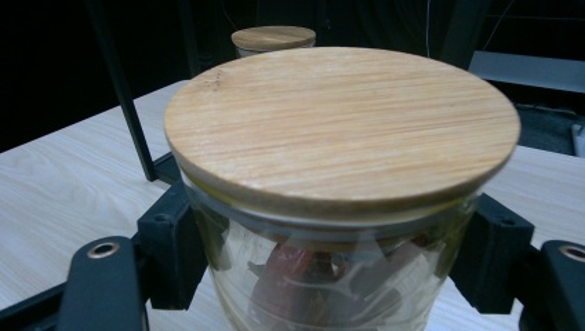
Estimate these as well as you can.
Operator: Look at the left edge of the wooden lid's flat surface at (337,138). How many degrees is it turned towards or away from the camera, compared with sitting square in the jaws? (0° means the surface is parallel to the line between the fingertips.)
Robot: 1 degree away
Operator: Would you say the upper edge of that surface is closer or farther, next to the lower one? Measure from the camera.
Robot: farther
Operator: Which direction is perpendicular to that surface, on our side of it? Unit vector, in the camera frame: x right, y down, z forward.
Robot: [-0.01, -0.77, -0.64]
